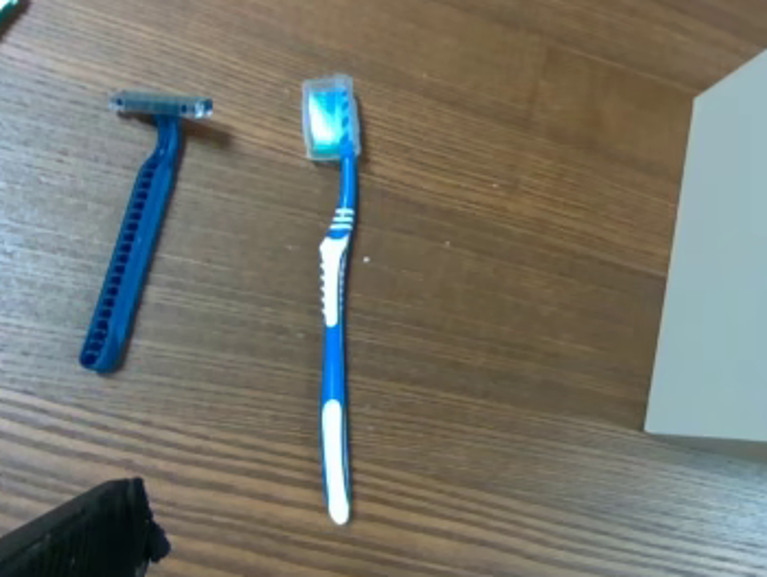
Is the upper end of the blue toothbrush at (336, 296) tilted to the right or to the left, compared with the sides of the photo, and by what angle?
Right by 1 degree
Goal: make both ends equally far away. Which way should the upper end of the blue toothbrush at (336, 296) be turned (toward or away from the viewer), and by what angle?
Turn it toward the viewer by 7 degrees
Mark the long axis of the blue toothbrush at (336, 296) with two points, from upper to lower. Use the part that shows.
(341, 75) and (331, 524)
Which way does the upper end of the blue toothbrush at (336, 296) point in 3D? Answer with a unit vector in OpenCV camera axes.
(0.01, -0.99, 0.13)
